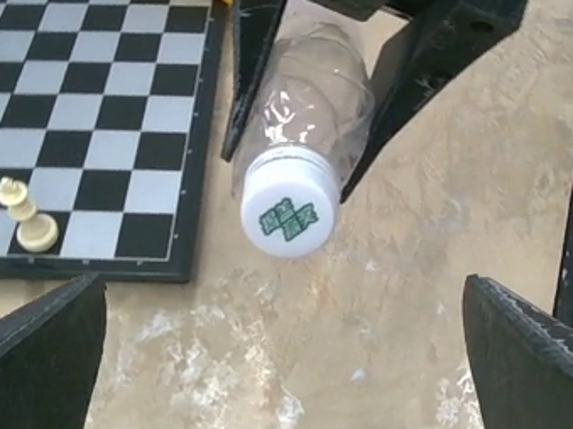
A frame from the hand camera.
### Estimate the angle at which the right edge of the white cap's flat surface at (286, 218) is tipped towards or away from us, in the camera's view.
towards by 3 degrees

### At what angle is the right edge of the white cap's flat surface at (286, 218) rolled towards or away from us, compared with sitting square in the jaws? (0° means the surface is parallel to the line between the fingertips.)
towards by 1 degree

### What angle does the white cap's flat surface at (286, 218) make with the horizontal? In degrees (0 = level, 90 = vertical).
59 degrees

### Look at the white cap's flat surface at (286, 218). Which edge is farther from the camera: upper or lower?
lower

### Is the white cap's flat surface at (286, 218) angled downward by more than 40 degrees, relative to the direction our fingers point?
nope

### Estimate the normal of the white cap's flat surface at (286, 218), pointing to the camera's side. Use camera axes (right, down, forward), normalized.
x=-0.05, y=0.44, z=-0.90

